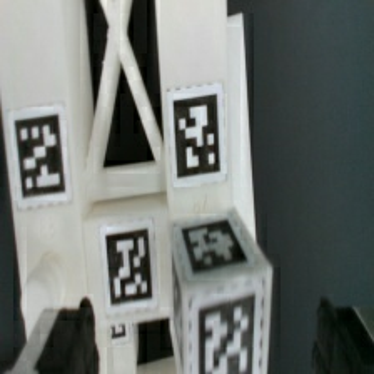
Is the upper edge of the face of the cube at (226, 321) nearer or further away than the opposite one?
Nearer.

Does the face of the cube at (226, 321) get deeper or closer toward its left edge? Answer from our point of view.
Closer.

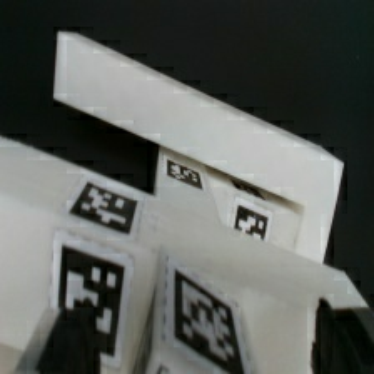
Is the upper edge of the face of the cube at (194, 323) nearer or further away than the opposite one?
Further away.

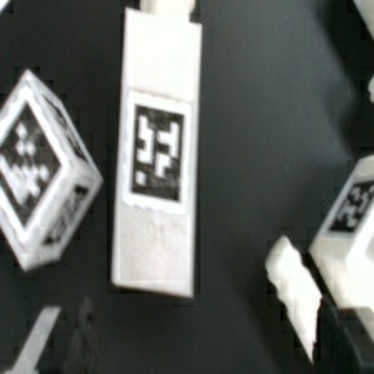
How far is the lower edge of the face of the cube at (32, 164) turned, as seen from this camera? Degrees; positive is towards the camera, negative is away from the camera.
6

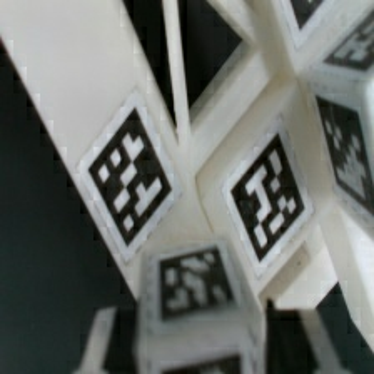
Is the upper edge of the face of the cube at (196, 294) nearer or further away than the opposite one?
Further away.

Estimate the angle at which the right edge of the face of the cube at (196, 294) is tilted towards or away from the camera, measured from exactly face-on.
Towards by 7 degrees.

